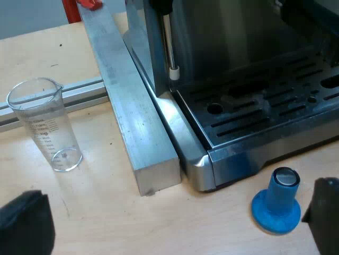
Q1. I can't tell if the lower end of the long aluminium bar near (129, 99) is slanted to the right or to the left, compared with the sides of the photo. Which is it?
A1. right

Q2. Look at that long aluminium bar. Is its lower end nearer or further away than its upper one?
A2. nearer

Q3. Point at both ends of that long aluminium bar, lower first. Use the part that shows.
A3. (165, 189) and (89, 0)

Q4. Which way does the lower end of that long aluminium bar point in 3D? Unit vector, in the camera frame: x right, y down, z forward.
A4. x=0.32, y=0.66, z=-0.68

